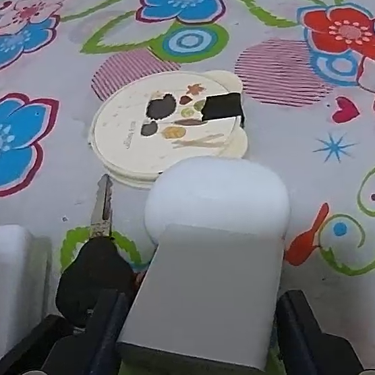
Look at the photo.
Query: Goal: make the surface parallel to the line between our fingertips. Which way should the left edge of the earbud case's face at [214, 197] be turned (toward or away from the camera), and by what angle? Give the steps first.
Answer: Normal (right, down, forward): x=-0.17, y=-0.65, z=-0.74
Line between the fingertips: x=1.00, y=0.00, z=-0.03
Result: turn it toward the camera by 8°
